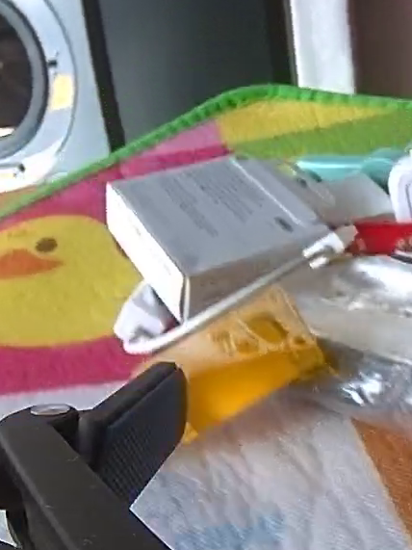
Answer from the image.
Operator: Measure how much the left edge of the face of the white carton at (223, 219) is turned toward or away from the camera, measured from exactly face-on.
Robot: 5° toward
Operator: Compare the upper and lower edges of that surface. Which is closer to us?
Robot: Lower
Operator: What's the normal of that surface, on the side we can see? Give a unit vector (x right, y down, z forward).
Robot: (0.03, -0.77, -0.64)
